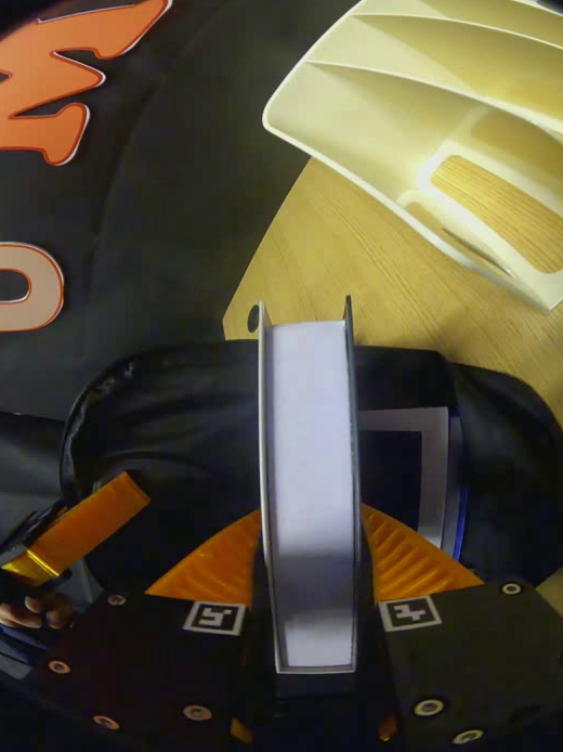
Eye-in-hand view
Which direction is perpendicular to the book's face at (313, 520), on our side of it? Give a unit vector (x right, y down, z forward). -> (-0.14, -0.29, -0.95)
